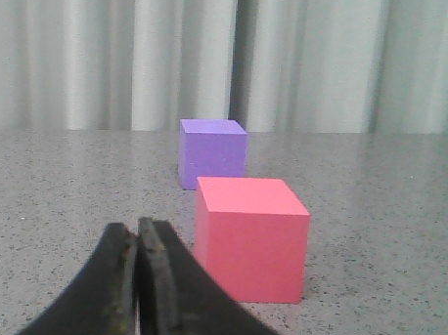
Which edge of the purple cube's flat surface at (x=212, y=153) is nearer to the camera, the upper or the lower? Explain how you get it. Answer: Normal (right, down, forward): (0.18, 0.34, -0.92)
Result: upper
